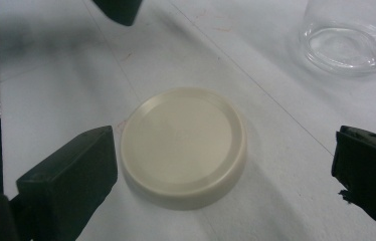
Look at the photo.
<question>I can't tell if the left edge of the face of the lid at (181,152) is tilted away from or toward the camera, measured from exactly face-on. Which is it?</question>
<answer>Away.</answer>
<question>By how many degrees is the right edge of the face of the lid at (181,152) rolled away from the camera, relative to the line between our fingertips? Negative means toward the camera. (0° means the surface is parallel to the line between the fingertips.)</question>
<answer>-4</answer>
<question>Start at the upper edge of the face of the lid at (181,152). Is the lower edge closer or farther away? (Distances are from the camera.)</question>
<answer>Closer.</answer>
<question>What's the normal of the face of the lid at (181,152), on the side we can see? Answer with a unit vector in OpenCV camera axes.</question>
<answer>(-0.12, -0.56, -0.82)</answer>
